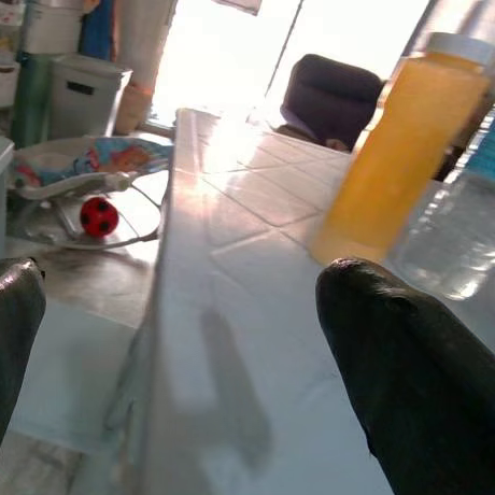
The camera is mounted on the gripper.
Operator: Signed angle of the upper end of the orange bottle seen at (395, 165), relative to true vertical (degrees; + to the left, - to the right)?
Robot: 2
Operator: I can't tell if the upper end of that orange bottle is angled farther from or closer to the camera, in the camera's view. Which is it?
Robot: Closer to the camera.
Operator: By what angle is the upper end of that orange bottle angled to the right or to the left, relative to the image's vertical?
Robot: To the right by 27°.
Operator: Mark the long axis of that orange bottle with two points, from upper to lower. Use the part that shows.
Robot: (462, 35) and (341, 271)
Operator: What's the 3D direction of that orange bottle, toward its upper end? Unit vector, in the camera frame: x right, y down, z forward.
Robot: [0.32, -0.86, -0.40]
